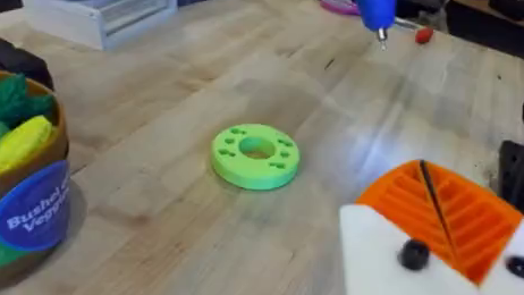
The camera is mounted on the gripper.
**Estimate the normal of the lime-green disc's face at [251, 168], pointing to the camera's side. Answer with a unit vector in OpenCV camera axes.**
[0.11, -0.78, -0.62]

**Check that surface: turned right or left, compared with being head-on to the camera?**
Right.

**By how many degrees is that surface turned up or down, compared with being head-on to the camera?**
48° up.

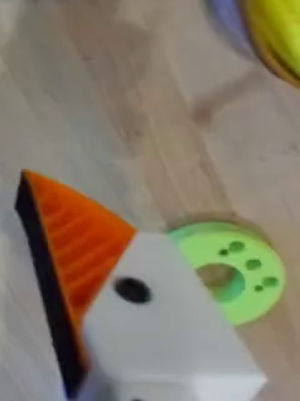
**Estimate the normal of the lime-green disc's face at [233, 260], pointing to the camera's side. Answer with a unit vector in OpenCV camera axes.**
[0.19, 0.46, -0.87]

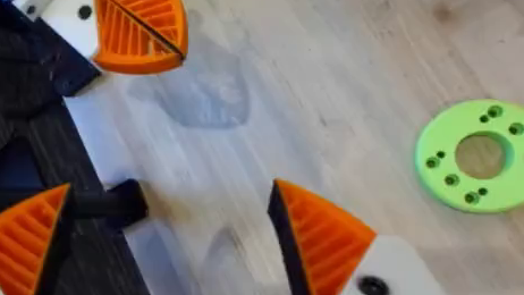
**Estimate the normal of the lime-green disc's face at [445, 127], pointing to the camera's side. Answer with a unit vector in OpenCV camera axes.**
[-0.18, -0.14, -0.97]

